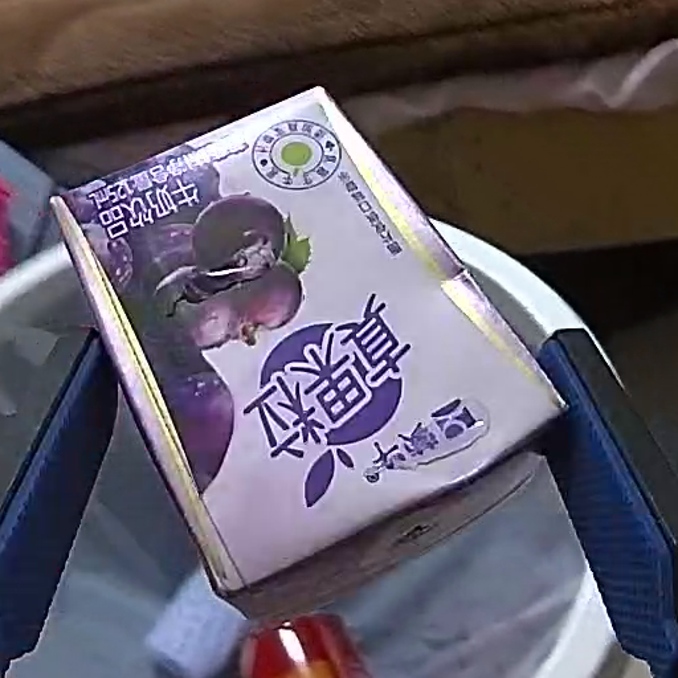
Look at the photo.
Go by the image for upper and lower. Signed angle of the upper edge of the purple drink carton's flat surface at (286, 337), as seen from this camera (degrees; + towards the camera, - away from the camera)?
-28
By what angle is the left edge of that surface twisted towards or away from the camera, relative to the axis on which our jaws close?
away from the camera by 3°
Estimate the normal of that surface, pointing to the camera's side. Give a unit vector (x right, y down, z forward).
(-0.02, -0.46, -0.89)
